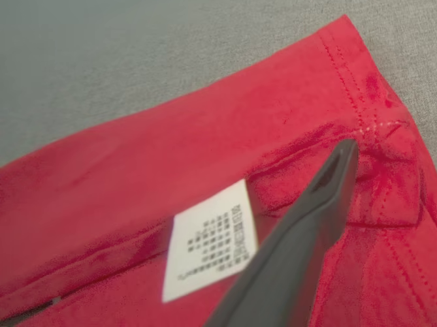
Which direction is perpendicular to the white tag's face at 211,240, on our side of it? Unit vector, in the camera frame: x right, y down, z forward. x=-0.52, y=-0.57, z=-0.63
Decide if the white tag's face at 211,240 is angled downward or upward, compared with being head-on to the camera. up
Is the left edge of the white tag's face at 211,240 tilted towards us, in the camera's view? no
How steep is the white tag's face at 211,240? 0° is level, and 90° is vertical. 6 degrees
